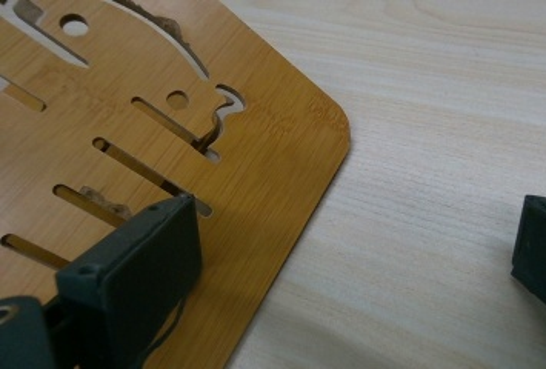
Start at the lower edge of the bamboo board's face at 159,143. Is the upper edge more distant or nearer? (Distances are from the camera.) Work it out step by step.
Normal (right, down, forward): [0.23, -0.15, -0.96]
Result: More distant.
